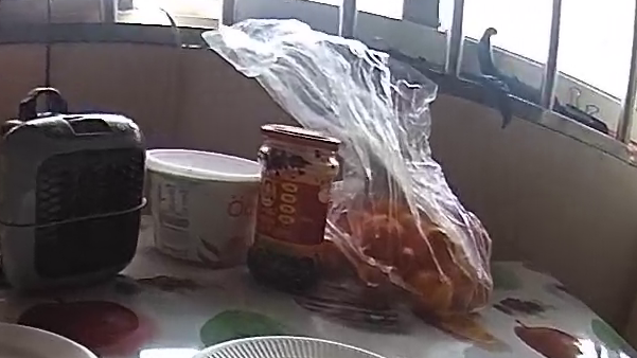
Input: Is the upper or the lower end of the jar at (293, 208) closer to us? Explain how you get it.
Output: Ends: upper (303, 129); lower (280, 288)
Axis, lower to upper (right, down, forward): [0.18, -0.97, -0.15]
Result: Upper
